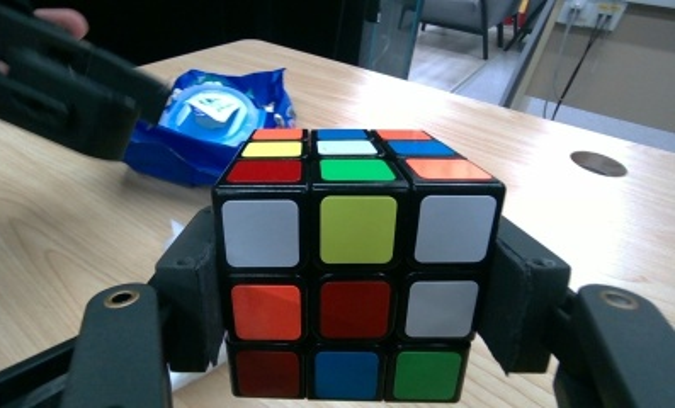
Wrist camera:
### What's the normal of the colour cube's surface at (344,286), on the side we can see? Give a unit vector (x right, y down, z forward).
[0.07, 0.37, -0.93]

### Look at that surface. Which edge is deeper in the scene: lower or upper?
Lower

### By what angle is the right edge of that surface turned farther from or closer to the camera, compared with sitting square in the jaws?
1 deg farther

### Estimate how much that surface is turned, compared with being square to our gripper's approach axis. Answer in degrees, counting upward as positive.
-3

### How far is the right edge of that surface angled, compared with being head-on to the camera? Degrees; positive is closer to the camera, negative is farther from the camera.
-6

